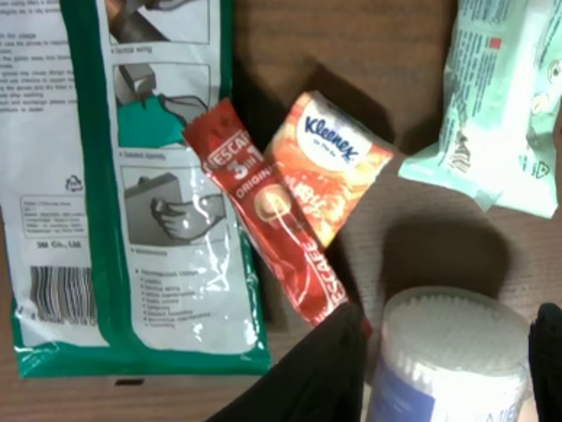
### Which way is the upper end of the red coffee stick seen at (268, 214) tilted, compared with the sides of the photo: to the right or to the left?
Left.

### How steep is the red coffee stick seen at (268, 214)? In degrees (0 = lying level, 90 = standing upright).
13 degrees.

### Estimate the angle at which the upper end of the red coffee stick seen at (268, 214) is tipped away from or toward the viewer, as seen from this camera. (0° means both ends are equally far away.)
Toward by 21 degrees.

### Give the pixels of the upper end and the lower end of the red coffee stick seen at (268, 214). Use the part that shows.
(204, 110) and (330, 314)

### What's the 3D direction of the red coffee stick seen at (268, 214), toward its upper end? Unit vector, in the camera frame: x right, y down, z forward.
[-0.47, -0.81, -0.35]

